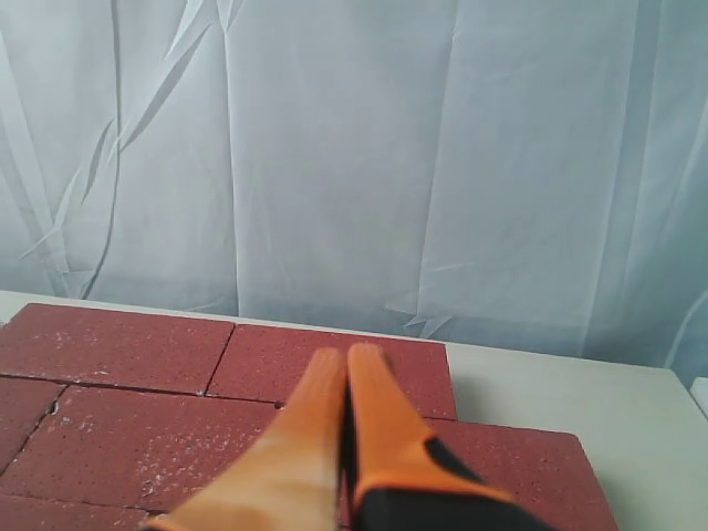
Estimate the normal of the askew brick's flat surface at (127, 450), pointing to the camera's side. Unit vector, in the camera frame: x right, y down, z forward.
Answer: [0.07, -0.87, -0.48]
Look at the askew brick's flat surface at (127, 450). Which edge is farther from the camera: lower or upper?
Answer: The upper edge.
